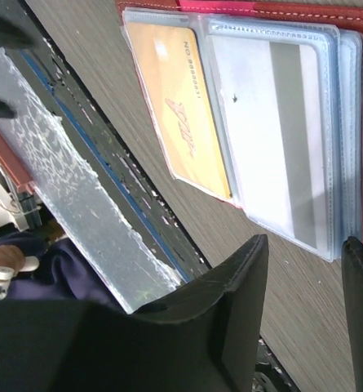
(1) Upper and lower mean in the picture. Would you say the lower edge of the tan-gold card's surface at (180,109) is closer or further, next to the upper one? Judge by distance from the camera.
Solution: further
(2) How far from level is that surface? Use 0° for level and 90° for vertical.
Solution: 1 degree
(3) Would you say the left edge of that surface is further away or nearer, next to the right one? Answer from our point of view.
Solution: further away
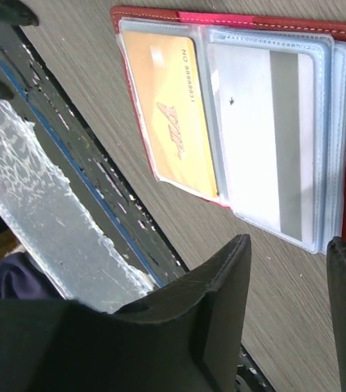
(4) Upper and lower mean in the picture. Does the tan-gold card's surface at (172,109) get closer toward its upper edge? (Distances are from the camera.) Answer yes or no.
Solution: yes
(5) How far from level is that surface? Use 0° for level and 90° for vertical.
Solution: 3 degrees
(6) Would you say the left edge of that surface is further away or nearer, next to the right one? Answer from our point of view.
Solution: further away
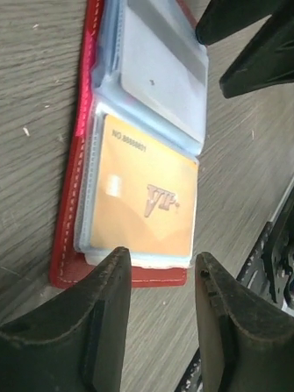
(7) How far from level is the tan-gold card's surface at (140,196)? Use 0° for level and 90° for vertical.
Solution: 1 degree
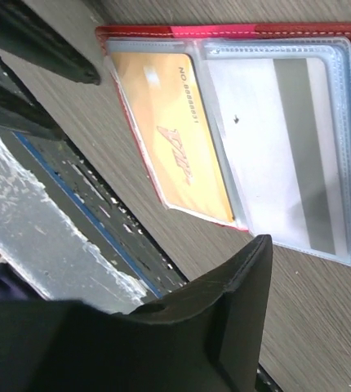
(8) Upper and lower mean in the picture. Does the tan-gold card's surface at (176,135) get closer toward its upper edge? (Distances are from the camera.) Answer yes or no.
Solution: yes
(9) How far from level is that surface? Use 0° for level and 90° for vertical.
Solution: 2 degrees
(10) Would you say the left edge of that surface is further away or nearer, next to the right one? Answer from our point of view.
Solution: further away
